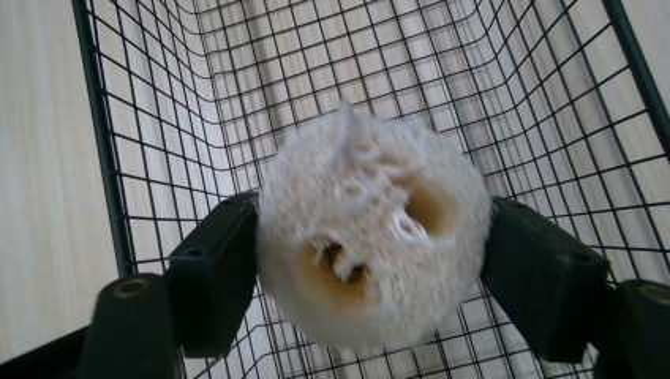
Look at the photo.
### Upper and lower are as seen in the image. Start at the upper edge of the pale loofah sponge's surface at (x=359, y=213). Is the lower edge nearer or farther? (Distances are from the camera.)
Farther.

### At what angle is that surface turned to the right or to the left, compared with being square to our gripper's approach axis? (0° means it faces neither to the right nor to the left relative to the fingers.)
0 degrees.

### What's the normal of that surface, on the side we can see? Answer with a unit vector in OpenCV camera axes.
x=0.02, y=0.14, z=-0.99

